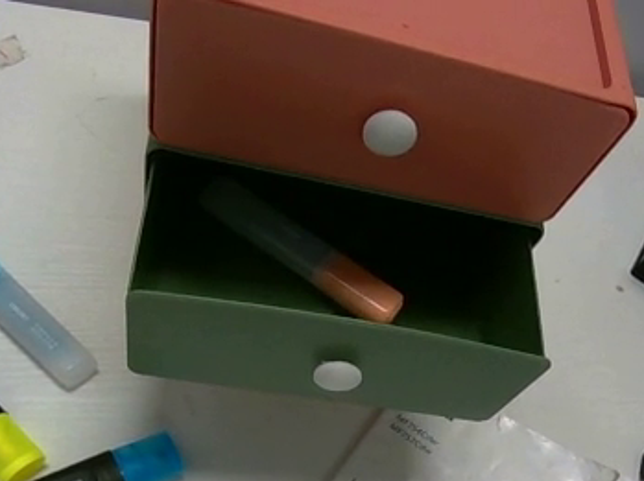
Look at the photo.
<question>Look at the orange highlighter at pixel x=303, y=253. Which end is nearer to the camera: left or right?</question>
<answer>the right end</answer>
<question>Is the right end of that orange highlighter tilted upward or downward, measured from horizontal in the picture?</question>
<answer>downward</answer>
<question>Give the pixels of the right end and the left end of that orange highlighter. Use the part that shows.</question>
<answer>x=395, y=316 and x=205, y=187</answer>
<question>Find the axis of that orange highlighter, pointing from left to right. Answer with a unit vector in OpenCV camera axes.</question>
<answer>(0.81, 0.53, -0.25)</answer>
